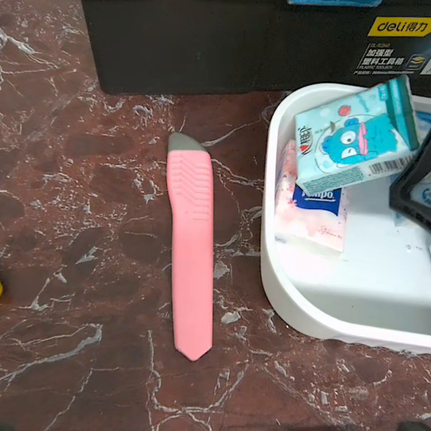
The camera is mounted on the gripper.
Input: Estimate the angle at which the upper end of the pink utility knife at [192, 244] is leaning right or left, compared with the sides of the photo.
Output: Left by 2°.
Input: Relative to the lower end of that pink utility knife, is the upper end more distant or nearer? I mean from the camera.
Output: More distant.
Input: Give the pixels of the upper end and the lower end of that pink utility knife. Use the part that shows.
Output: [188, 132] and [195, 360]
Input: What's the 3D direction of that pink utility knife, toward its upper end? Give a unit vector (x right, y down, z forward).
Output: x=-0.06, y=-0.92, z=0.39
